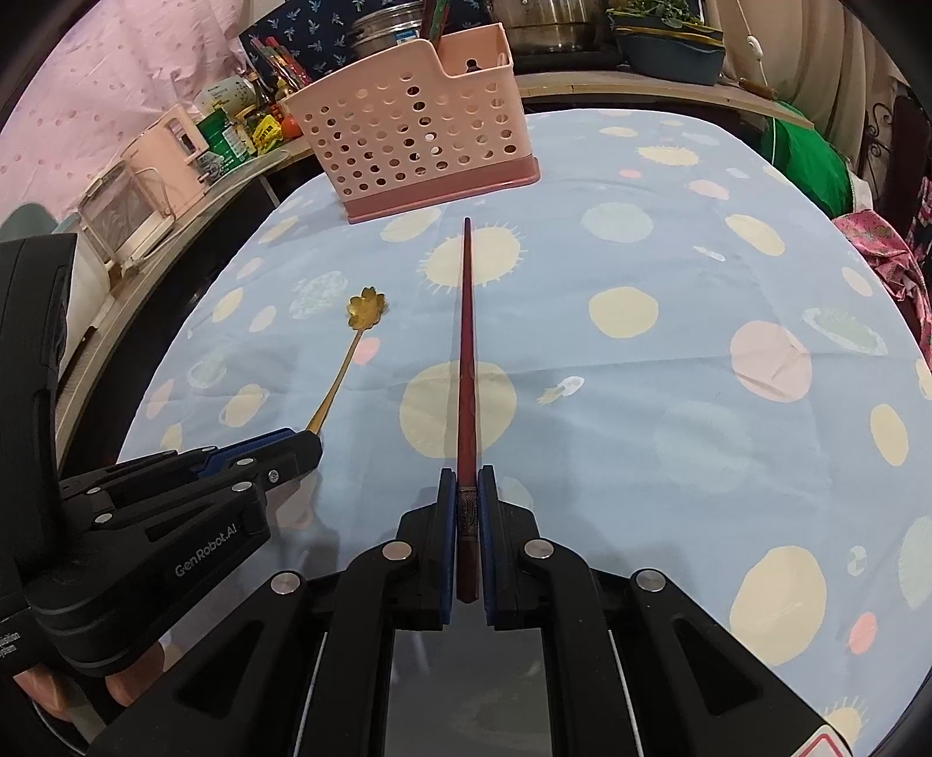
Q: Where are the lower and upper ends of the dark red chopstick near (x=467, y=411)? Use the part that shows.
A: (x=468, y=603) and (x=467, y=218)
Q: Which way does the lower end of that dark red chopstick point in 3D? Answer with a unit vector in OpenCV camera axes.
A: x=0.00, y=0.75, z=-0.66
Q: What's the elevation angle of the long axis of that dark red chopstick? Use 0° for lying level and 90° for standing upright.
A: 5 degrees
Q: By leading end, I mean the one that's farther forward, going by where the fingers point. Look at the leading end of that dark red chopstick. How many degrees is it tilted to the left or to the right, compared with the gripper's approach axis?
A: 0 degrees
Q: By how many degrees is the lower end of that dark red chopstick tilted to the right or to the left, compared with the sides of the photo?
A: 0 degrees
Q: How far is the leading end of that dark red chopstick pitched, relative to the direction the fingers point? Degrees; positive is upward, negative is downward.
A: 36
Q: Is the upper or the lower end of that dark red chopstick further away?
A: upper
